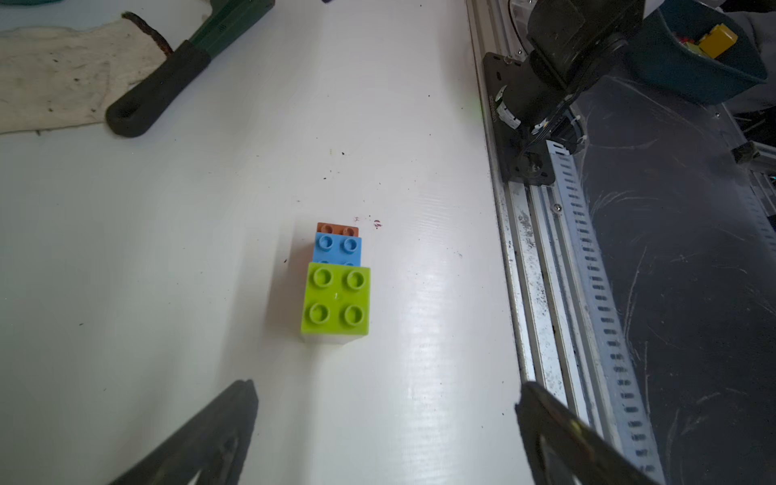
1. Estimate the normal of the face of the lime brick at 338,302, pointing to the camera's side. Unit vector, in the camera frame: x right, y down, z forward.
[0.13, -0.27, -0.95]
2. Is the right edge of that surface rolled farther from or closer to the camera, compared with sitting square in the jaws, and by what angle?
7 deg farther
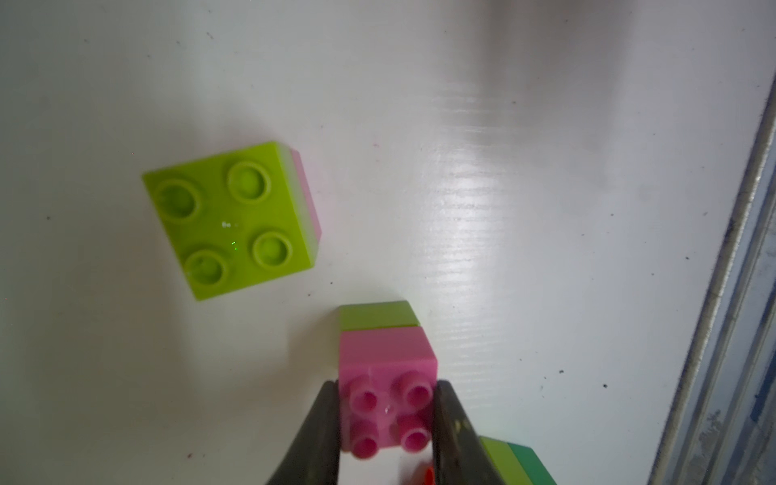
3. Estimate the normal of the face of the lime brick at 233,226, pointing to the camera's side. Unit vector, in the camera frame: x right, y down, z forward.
[0.19, 0.26, -0.95]
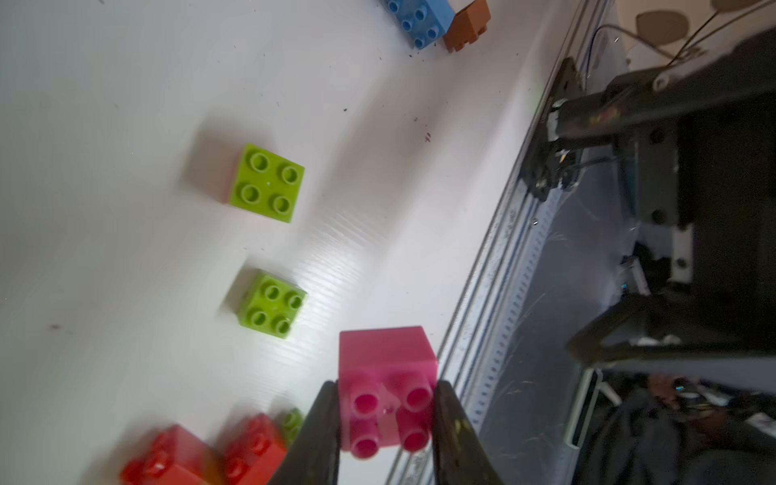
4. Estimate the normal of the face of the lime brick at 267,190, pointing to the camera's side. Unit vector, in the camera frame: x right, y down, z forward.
[0.58, 0.10, -0.81]
